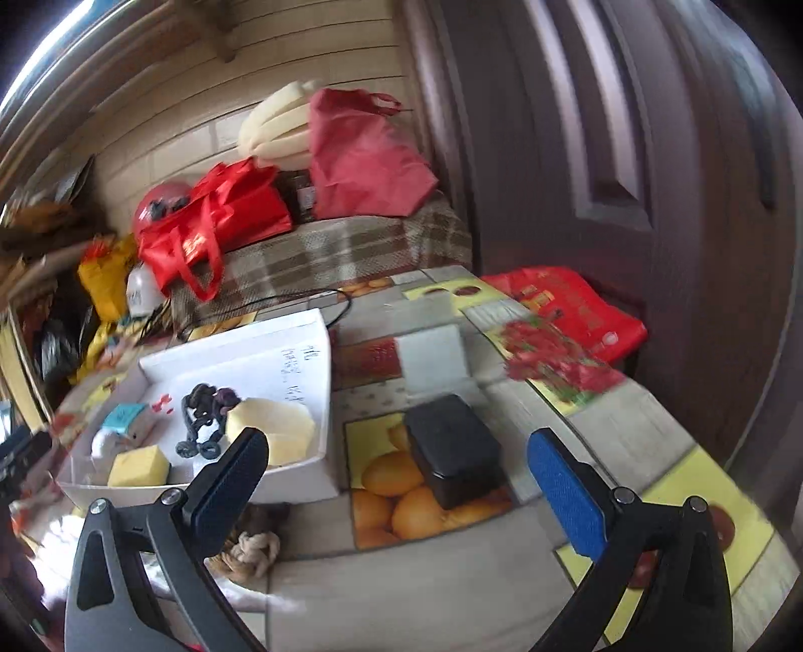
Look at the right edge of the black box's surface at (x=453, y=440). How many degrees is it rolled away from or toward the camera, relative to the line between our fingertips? 10° toward.
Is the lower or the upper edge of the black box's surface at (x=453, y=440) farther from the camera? Upper.
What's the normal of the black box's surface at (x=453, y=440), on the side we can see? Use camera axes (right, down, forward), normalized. (-0.17, -0.90, -0.41)
